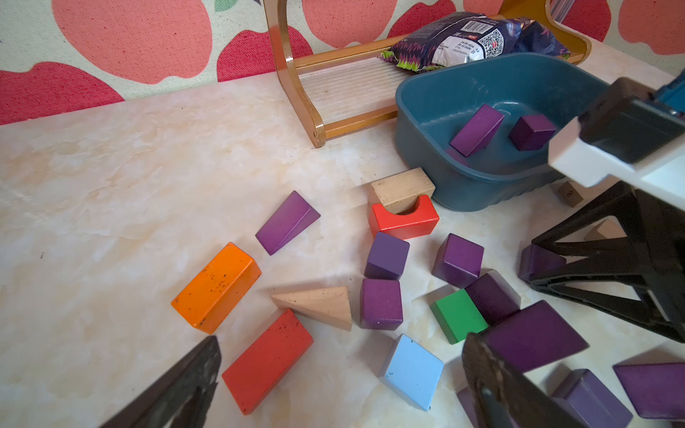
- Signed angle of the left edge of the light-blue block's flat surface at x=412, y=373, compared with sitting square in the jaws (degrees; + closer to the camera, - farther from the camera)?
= 0
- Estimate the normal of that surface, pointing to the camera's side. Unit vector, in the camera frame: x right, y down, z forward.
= [0.01, -0.56, -0.83]
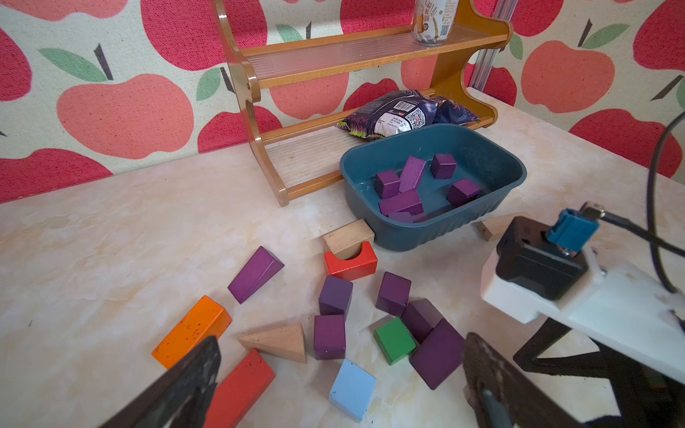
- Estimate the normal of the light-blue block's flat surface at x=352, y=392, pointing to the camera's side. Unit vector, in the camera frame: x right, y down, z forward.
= [0.00, -0.68, -0.74]
